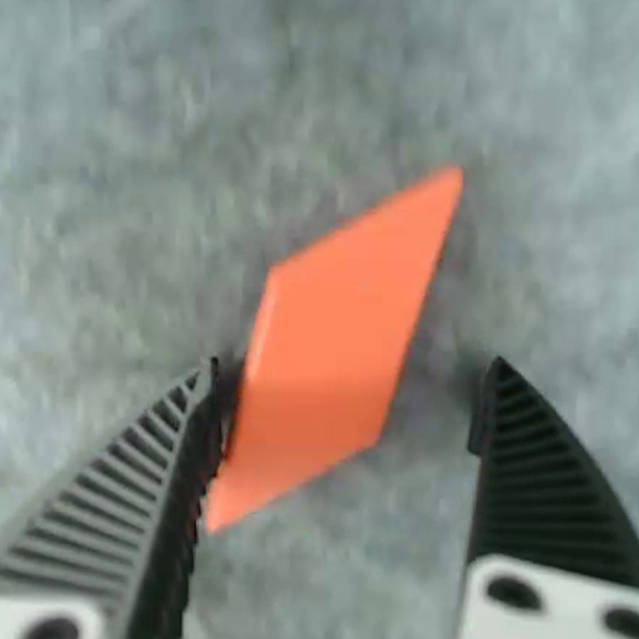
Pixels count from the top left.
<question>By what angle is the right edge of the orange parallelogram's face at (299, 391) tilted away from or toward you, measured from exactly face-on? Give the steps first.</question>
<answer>Normal (right, down, forward): x=0.09, y=0.32, z=-0.94
Result: 4° away</answer>
